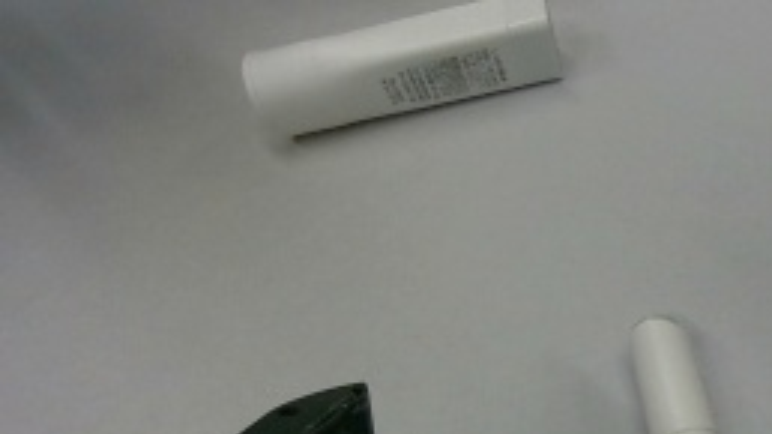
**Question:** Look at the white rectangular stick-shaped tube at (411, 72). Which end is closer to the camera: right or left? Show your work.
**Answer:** Ends: right (560, 45); left (248, 101)
Axis, left to right (right, down, forward): (0.93, -0.20, -0.31)
Result: The right end

